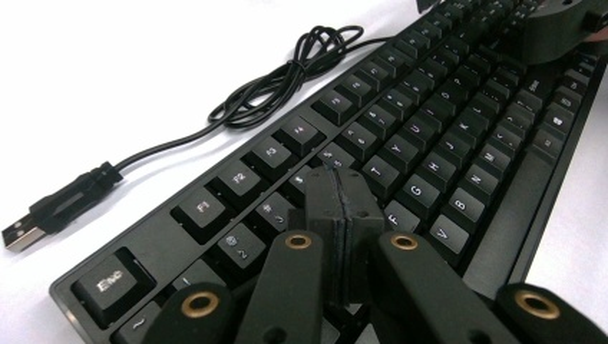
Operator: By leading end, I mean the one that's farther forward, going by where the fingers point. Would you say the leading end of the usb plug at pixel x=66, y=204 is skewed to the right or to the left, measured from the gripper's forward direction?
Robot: Right.
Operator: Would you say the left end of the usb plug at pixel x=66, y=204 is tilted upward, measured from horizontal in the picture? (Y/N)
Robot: N
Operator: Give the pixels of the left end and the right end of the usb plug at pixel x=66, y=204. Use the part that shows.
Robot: x=5, y=246 and x=115, y=169
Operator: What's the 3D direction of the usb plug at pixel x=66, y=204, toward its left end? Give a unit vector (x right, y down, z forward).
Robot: x=-0.65, y=0.63, z=-0.41
